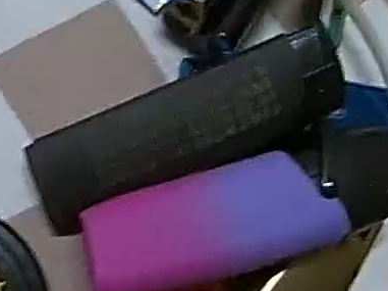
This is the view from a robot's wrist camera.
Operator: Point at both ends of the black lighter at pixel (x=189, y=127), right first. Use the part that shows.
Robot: (x=340, y=64) and (x=33, y=185)
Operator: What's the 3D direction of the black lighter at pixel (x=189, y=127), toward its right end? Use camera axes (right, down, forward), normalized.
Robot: (0.92, -0.34, 0.18)
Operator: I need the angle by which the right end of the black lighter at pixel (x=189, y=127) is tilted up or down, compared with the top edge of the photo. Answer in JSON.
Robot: {"direction": "up", "degrees": 22}
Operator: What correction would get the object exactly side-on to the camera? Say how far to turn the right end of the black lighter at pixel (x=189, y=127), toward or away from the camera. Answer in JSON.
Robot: {"turn": "toward", "degrees": 11}
